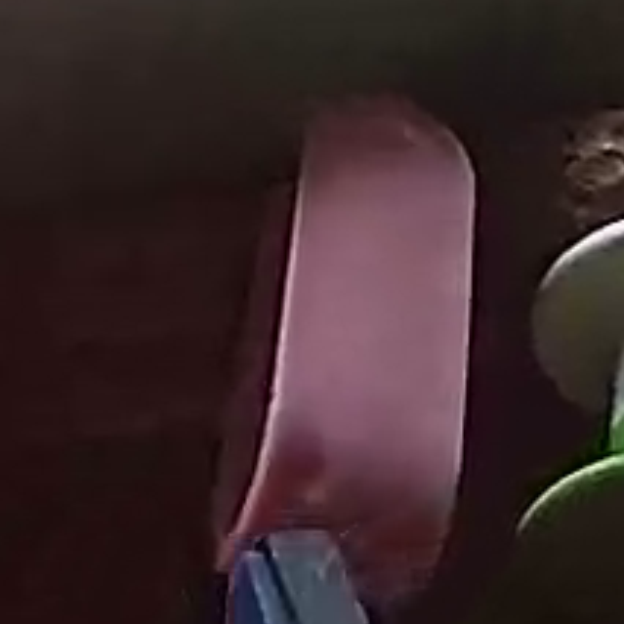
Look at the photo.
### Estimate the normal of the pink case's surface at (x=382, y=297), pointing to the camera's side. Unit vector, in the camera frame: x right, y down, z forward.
[0.33, -0.50, -0.80]

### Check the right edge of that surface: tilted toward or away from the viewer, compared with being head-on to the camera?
away

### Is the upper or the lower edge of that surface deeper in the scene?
upper

